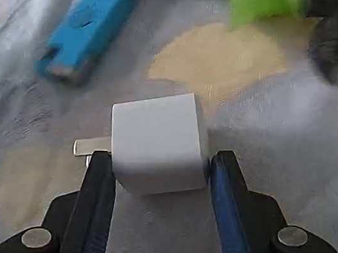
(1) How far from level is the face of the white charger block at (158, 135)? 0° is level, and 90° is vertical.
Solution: 7 deg
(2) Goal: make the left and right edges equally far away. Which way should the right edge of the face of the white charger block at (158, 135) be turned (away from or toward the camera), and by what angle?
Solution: Turn it away from the camera by 8 deg
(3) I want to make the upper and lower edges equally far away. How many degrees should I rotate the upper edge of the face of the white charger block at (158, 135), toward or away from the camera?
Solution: Turn it toward the camera by 25 deg
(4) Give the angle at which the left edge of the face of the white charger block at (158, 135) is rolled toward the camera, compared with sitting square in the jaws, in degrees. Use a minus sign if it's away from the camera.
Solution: -7
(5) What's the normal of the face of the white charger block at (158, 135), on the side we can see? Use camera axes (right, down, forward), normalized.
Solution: (-0.10, -0.44, -0.89)
